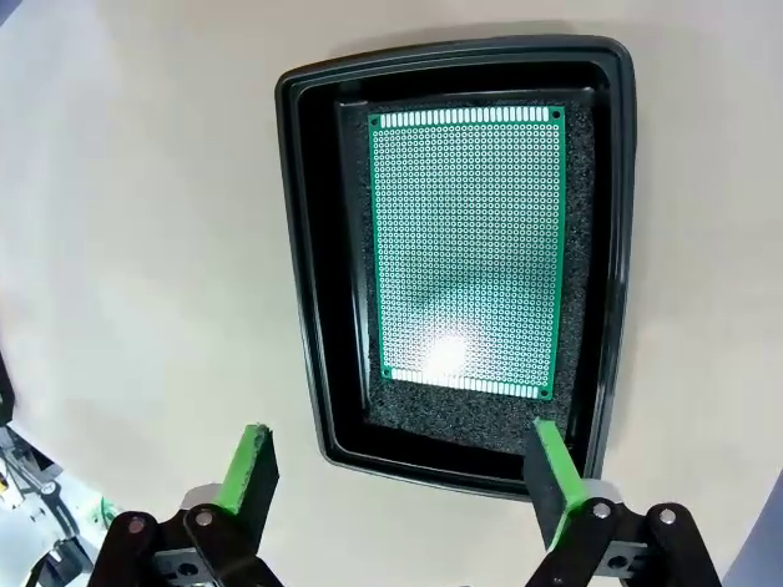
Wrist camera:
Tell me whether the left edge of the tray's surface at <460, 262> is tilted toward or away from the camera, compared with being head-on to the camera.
away
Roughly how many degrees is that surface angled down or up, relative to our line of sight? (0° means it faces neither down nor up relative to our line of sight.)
12 degrees down
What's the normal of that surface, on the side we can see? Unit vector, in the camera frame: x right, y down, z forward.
x=-0.40, y=0.27, z=-0.88
